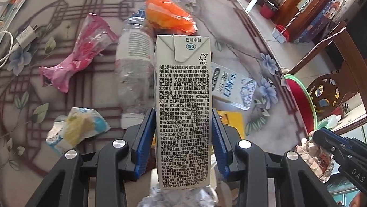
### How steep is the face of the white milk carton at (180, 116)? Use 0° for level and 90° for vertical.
27 deg.

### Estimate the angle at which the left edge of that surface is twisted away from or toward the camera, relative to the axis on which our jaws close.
Toward by 10 deg.

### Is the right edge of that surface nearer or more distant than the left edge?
More distant.

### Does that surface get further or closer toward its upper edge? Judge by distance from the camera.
Closer.

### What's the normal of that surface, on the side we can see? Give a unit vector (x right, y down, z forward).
(0.19, 0.08, -0.98)

